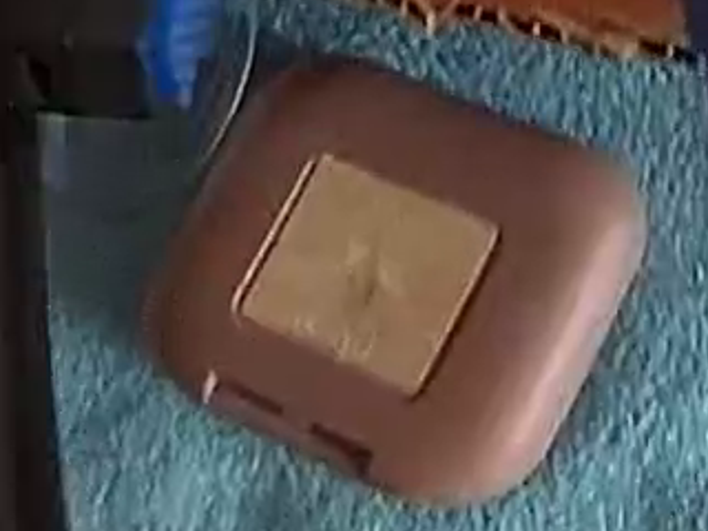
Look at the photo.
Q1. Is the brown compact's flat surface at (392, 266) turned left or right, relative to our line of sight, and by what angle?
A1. Left by 16°

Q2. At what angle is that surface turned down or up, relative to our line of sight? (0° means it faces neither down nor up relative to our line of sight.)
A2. Up by 4°

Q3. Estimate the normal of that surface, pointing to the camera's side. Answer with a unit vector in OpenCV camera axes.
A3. [-0.29, -0.07, -0.95]

